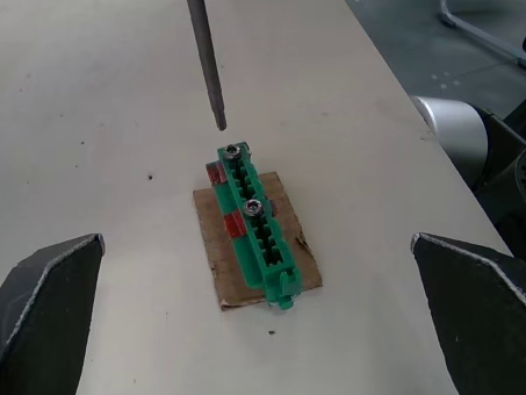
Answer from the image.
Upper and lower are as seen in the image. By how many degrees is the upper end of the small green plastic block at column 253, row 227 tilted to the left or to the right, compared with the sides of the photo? To the left by 21 deg
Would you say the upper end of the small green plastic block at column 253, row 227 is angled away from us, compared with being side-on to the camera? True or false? True
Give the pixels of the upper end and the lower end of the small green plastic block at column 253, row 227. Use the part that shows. column 222, row 147 and column 285, row 309
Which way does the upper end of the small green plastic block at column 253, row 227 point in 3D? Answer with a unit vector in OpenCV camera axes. (-0.32, -0.75, 0.57)
